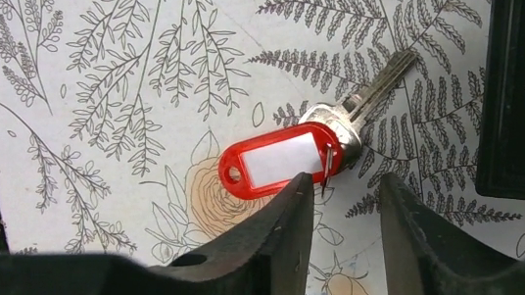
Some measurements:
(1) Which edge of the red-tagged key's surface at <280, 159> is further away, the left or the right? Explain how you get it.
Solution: Normal (right, down, forward): [-0.37, 0.20, -0.91]
Result: The left edge
